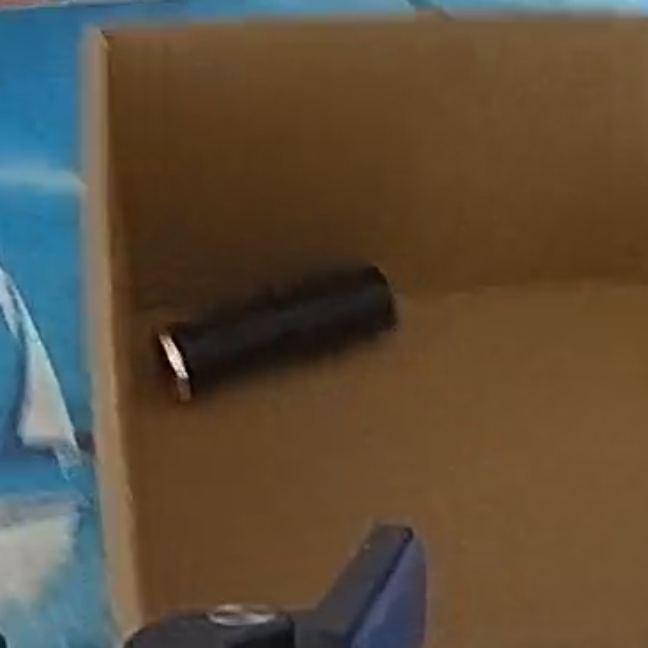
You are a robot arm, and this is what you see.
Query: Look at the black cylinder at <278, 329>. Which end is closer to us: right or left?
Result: left
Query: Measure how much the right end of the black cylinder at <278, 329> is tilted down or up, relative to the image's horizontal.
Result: up by 17°
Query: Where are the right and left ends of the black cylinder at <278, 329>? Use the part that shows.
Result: <393, 293> and <163, 365>
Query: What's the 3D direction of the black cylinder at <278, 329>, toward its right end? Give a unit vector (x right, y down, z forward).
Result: [0.88, -0.28, 0.37]
